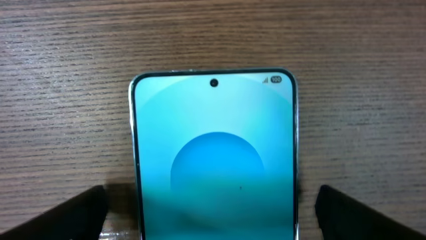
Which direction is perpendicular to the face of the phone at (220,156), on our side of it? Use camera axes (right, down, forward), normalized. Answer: (0.03, 0.04, -1.00)
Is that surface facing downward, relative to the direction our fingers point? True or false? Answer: False
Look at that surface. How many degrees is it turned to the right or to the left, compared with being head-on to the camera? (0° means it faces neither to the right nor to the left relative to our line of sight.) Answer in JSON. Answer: {"direction": "right", "degrees": 4}
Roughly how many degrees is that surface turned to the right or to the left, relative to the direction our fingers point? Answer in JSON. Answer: {"direction": "right", "degrees": 2}
